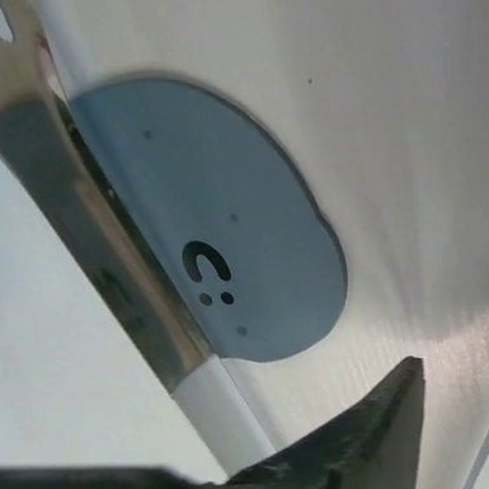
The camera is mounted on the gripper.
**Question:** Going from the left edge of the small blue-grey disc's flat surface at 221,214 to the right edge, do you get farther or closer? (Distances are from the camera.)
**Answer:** Closer

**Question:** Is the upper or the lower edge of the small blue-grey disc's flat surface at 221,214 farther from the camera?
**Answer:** Lower

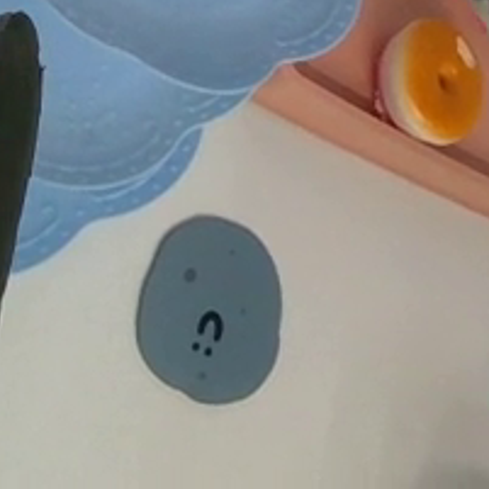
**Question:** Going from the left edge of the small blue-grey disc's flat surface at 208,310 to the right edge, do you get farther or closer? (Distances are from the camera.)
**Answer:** Farther

